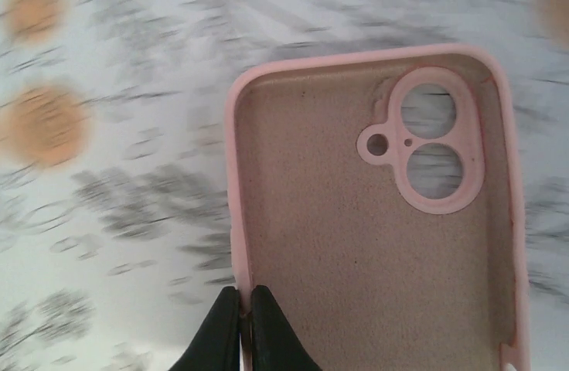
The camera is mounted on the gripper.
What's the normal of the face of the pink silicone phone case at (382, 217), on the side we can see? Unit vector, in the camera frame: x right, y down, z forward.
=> x=0.05, y=0.00, z=-1.00
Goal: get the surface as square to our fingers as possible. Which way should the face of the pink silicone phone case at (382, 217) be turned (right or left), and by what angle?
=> Turn it 3° right.
